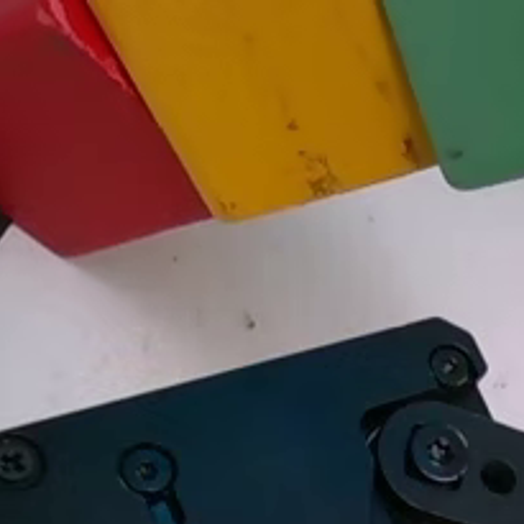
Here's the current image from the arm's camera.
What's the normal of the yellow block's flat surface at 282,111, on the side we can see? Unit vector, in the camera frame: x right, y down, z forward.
(-0.40, 0.54, -0.74)
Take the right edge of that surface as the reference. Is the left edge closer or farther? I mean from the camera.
Farther.
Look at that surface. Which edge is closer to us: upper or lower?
Upper.
